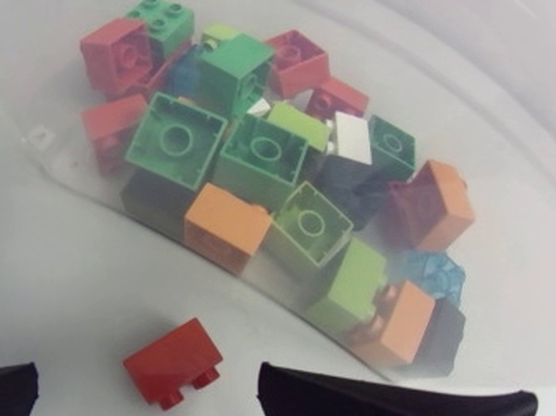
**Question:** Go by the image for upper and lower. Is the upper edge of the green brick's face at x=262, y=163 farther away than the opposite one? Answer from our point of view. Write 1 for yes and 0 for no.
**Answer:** 0

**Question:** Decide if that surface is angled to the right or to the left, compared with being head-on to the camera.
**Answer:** To the left

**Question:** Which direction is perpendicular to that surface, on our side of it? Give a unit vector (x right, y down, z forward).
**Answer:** x=-0.42, y=0.76, z=-0.49

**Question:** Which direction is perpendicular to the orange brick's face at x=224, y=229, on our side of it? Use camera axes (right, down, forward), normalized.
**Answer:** x=-0.42, y=0.77, z=-0.48

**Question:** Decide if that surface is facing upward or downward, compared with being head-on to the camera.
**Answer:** Downward

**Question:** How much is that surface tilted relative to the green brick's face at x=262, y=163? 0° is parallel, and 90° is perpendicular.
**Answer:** 1 degree

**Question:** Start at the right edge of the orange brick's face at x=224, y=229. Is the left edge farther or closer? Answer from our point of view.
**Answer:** Farther

